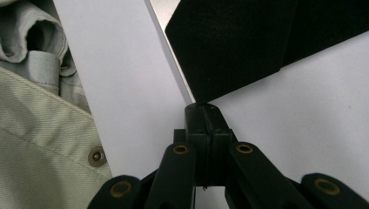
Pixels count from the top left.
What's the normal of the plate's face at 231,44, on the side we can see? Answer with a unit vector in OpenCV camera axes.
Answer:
(-0.14, -0.01, -0.99)
